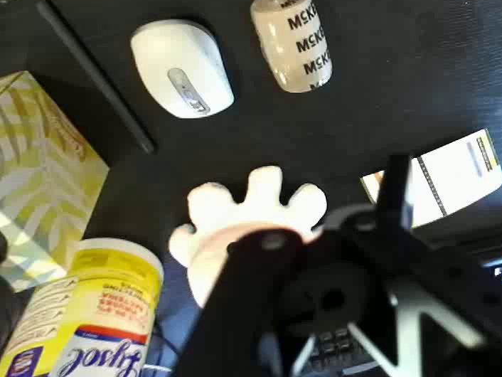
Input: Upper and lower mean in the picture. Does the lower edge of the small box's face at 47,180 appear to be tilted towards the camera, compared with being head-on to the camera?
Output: yes
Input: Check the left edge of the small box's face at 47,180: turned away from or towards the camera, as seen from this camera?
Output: towards
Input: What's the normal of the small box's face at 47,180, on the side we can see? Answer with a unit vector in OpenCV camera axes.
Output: (0.91, -0.36, -0.21)
